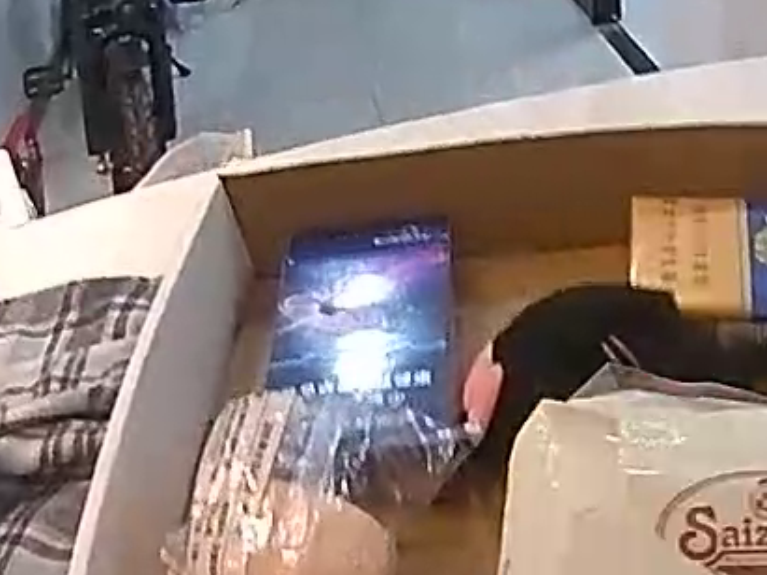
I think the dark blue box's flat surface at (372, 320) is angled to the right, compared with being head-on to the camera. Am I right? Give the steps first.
Normal (right, down, forward): [-0.17, -0.79, -0.59]
Result: no

